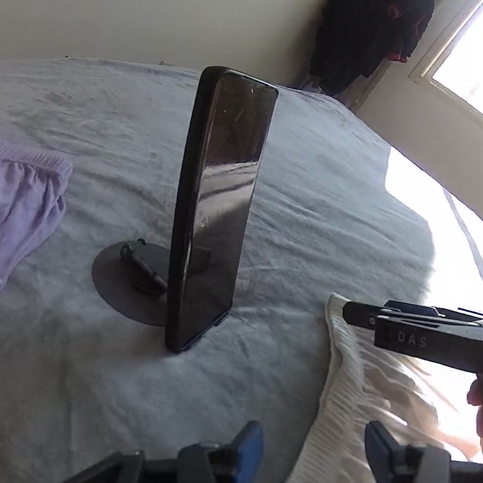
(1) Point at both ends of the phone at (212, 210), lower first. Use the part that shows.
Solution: (191, 353) and (246, 71)
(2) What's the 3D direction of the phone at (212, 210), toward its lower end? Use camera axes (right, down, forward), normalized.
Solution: (-0.19, 0.94, 0.28)
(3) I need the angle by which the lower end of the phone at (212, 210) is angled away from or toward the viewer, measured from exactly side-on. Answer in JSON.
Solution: {"direction": "away", "degrees": 15}
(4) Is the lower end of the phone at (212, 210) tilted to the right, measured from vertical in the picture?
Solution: no
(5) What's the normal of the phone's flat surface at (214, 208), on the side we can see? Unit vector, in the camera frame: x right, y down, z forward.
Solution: (0.87, 0.29, -0.39)
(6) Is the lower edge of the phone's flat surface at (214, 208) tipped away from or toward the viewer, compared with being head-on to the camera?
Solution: away
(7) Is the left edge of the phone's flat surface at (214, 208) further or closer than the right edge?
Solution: closer
